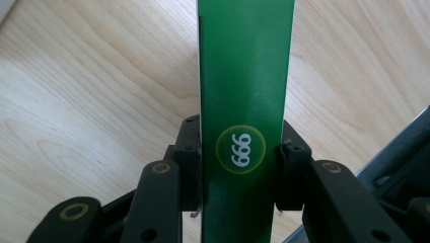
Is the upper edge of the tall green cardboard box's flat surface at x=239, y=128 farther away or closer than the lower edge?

Closer

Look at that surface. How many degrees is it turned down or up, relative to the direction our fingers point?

4° up

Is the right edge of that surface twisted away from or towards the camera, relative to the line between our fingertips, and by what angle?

0°

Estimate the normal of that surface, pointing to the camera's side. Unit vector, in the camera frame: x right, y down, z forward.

[0.01, 0.25, -0.97]

